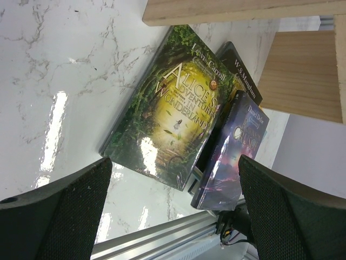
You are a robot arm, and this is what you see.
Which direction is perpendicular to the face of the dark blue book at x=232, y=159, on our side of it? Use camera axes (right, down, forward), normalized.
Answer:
[0.67, 0.24, -0.70]
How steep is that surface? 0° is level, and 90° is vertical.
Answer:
3 degrees
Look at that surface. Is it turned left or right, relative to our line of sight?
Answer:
Right
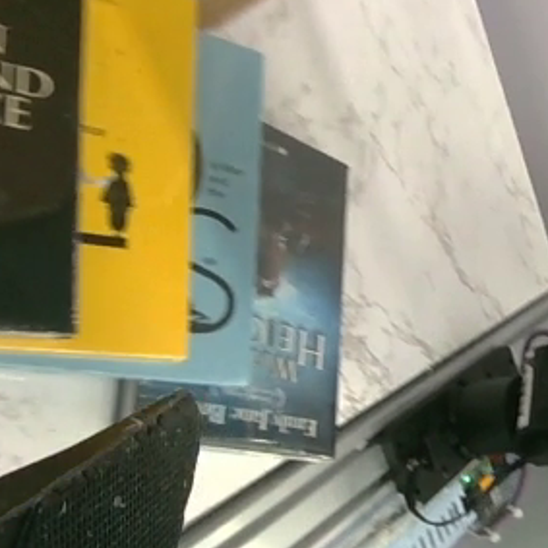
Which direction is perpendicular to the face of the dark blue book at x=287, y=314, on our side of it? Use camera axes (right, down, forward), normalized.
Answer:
[0.64, -0.19, -0.75]
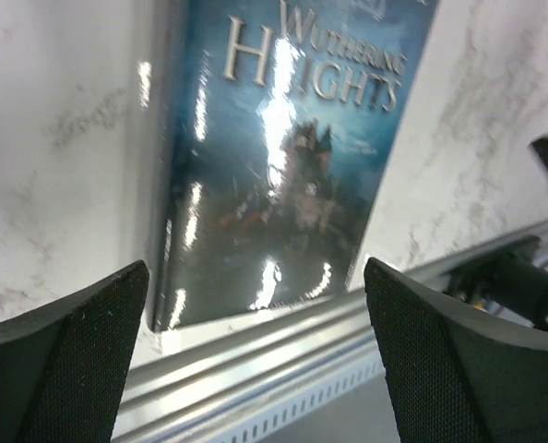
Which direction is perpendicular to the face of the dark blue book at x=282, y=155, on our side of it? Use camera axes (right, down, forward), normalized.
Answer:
[0.55, 0.40, -0.73]
